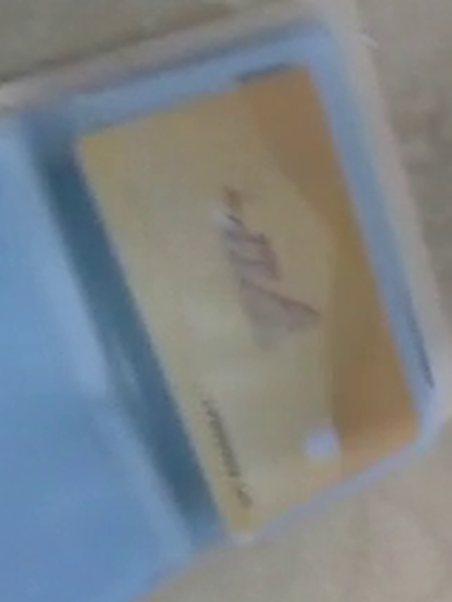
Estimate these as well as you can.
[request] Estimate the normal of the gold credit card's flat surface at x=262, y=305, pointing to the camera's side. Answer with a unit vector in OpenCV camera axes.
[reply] (0.45, 0.00, -0.89)
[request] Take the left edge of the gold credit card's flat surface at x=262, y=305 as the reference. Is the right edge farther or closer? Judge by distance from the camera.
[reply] farther
